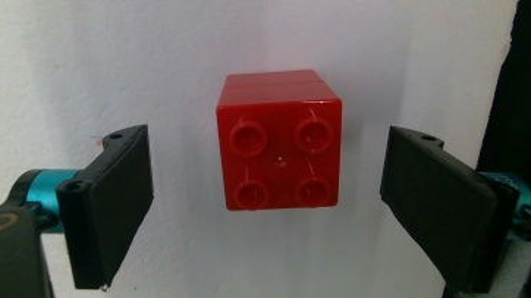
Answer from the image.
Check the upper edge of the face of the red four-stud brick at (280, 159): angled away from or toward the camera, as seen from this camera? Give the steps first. Normal (right, down, forward): (0.04, 0.41, -0.91)
Result: Toward.
